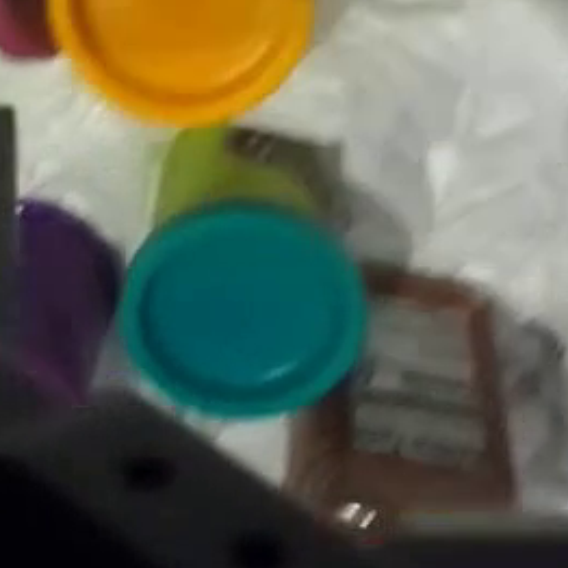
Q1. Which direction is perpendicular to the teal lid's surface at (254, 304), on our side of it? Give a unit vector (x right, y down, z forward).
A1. x=0.00, y=0.44, z=-0.90

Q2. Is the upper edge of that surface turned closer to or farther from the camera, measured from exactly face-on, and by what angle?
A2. Closer by 27 degrees

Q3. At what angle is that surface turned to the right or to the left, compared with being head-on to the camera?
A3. Left by 1 degree

